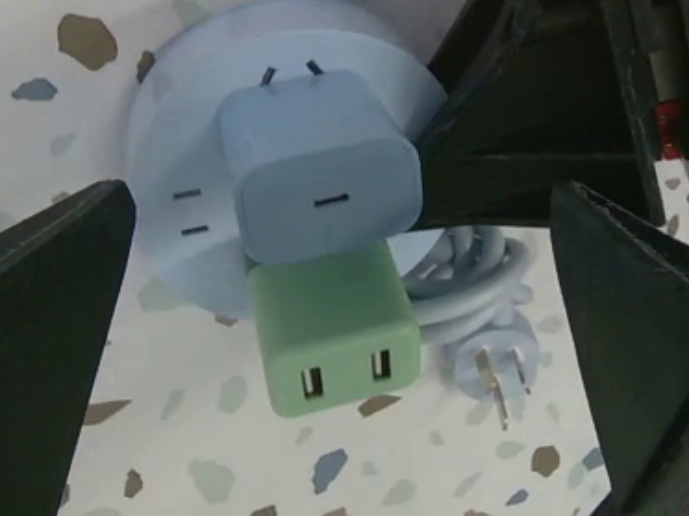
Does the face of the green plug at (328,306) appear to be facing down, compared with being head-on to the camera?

No.

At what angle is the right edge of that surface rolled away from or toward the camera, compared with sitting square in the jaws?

7° toward the camera.

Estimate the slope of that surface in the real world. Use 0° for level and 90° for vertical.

76°.

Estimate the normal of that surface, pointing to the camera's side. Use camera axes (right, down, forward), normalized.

[-0.13, -0.73, -0.67]

